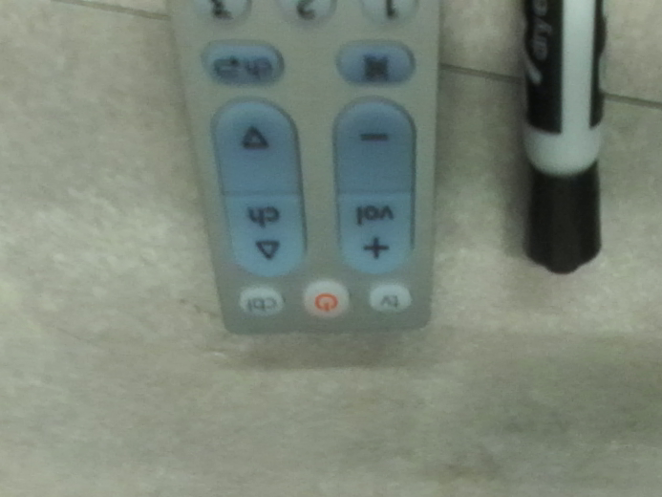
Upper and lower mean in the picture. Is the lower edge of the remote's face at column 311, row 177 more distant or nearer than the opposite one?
More distant.
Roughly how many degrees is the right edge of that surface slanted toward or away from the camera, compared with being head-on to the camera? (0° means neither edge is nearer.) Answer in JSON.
{"direction": "toward", "degrees": 1}
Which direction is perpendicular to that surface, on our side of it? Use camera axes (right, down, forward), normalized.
x=0.00, y=0.63, z=-0.78
